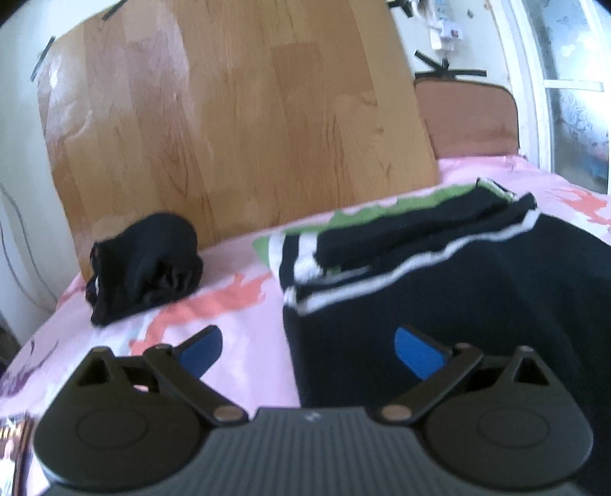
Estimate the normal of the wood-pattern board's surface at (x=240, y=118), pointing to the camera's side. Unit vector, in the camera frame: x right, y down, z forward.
(0.17, 0.34, -0.92)
